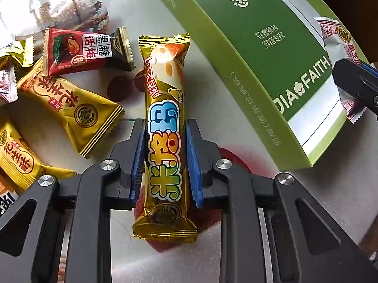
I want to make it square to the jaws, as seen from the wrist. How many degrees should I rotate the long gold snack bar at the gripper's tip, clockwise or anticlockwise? turn it 1° clockwise
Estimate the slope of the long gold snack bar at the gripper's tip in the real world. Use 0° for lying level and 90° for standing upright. 0°
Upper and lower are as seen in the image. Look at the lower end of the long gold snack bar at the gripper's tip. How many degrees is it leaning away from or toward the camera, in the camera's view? 11° toward
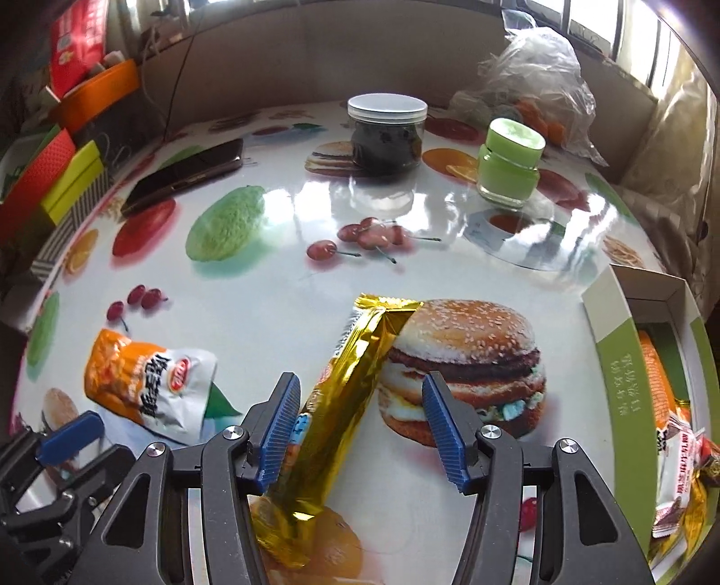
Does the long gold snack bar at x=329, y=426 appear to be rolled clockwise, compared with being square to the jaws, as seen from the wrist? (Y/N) Y
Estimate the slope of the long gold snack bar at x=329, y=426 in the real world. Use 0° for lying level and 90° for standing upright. 2°
